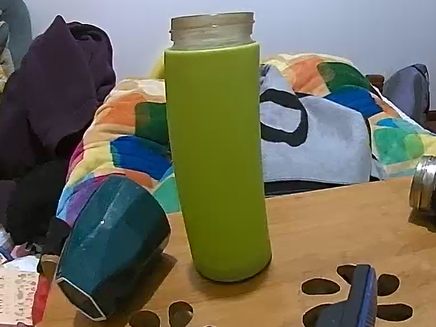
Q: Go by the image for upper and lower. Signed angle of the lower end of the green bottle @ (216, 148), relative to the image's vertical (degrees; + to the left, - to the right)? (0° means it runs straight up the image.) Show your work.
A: Ends: lower (237, 280); upper (213, 13)
Result: -5
